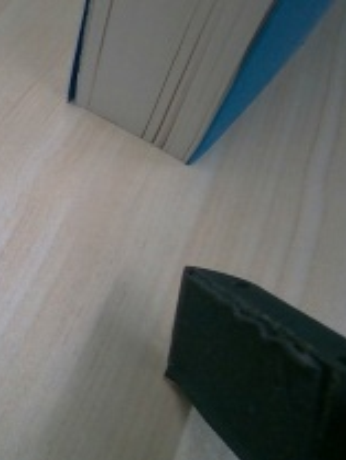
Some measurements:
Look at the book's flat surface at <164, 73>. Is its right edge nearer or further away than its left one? Nearer.
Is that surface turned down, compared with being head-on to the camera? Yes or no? Yes.
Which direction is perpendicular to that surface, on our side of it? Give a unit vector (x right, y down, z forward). x=-0.38, y=0.61, z=-0.69
